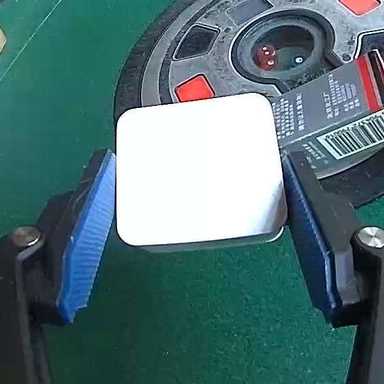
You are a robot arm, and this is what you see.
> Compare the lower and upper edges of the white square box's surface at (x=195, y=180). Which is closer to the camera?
Lower
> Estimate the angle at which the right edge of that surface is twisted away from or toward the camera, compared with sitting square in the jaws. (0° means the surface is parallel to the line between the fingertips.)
Toward by 7°
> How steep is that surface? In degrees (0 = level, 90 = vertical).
20°
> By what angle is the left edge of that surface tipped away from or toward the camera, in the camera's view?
Away by 7°
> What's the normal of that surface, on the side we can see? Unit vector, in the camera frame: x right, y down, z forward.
x=-0.13, y=-0.23, z=-0.96
